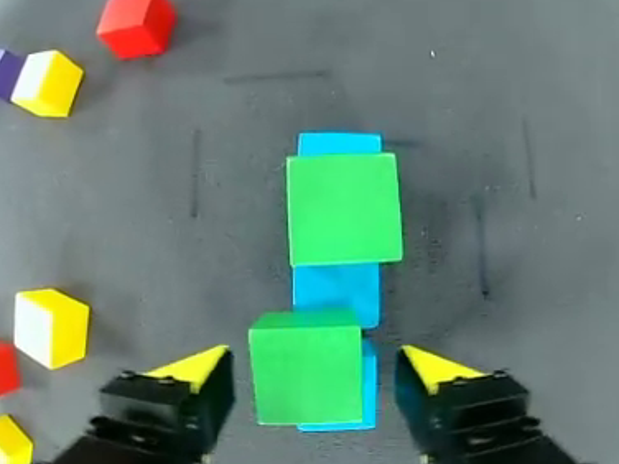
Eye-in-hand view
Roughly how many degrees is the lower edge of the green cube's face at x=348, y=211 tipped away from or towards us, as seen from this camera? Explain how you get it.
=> Normal (right, down, forward): x=-0.05, y=-0.05, z=-1.00
Result: Towards by 6°
